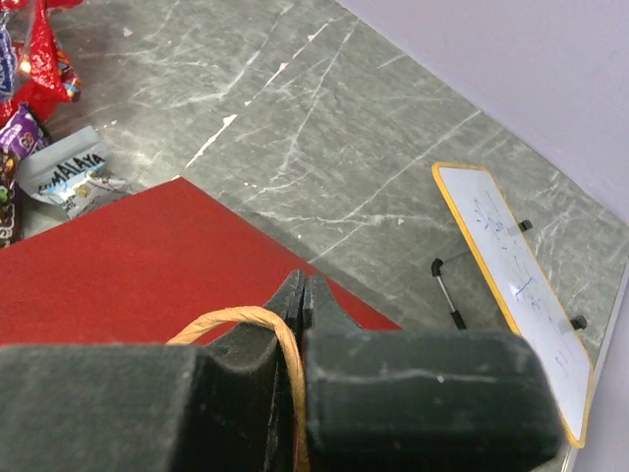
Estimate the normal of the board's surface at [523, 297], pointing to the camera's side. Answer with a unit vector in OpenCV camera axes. x=0.68, y=-0.42, z=-0.60
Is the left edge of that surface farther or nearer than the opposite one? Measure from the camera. Nearer.
